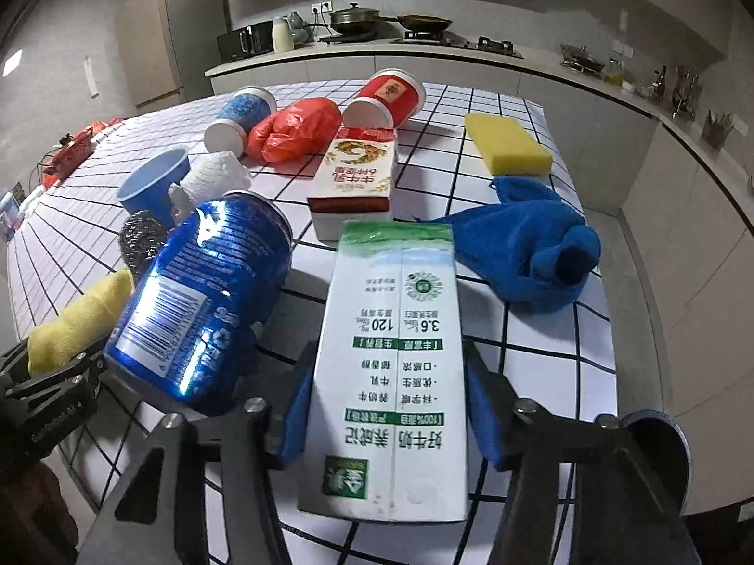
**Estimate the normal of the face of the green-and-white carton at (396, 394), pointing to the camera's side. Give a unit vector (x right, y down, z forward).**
(-0.05, -0.60, -0.79)

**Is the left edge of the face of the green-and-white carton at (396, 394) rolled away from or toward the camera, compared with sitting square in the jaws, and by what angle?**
away from the camera by 1 degree

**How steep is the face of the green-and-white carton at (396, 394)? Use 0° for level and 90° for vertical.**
0 degrees

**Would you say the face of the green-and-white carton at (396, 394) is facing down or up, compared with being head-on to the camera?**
up

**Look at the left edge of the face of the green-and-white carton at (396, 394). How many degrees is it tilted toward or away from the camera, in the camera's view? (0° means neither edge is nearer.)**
0 degrees

